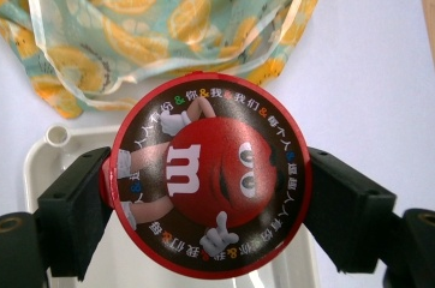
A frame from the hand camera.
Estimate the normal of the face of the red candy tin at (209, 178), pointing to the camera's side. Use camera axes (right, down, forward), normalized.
(0.19, -0.03, -0.98)
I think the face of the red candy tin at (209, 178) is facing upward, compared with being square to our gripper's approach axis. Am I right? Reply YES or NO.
YES
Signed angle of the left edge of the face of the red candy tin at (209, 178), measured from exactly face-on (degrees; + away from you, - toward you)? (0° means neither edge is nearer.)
-10
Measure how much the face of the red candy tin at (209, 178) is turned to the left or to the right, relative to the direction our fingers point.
3° right.
